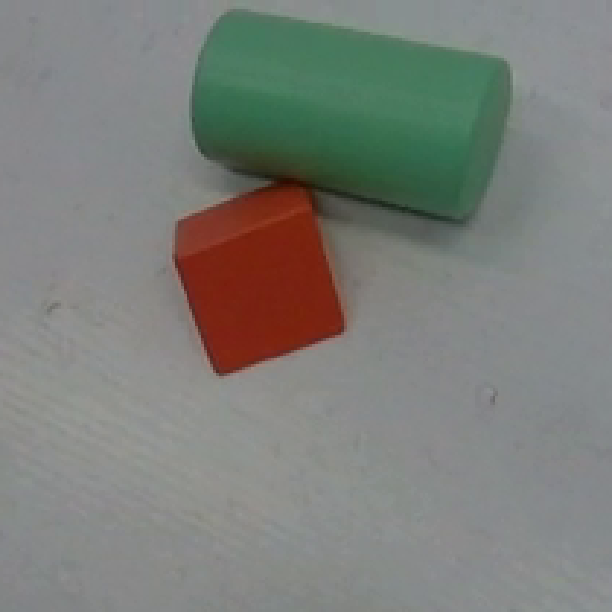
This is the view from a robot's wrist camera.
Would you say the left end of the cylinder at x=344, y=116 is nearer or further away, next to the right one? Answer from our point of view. further away
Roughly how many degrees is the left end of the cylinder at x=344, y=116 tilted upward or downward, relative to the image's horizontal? 13° up
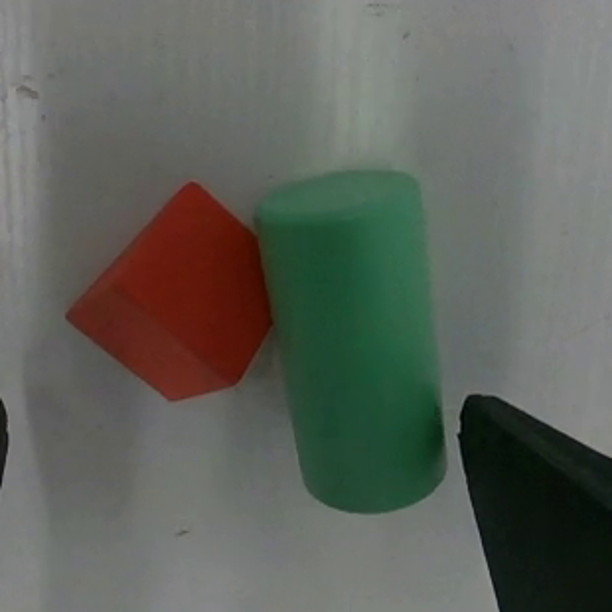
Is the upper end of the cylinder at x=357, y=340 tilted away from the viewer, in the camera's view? no
